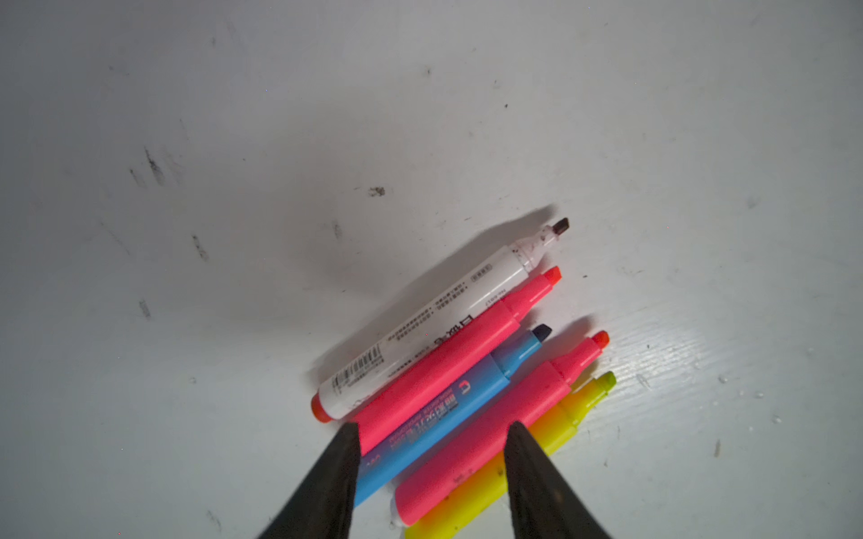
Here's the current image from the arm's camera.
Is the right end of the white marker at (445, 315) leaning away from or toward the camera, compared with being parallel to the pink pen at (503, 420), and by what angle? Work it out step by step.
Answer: Ends: right (568, 220); left (315, 416)
Axis, left to right (right, down, forward): x=0.80, y=-0.60, z=-0.09
Other ends: right (607, 334); left (391, 513)
Other axis, left to right: x=0.74, y=-0.66, z=-0.13
Result: away by 3°
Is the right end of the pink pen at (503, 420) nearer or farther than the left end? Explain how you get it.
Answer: Ends: right (607, 334); left (391, 513)
Axis, left to right (right, down, forward): x=0.74, y=-0.66, z=-0.13
Result: nearer
